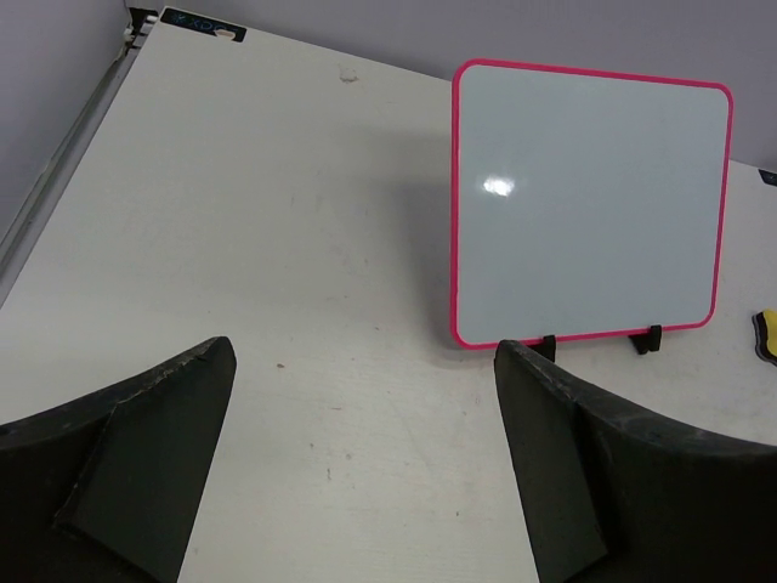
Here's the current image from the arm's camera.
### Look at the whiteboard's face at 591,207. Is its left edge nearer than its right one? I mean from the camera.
Yes

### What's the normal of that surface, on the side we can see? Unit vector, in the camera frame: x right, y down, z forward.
x=0.30, y=0.12, z=-0.95

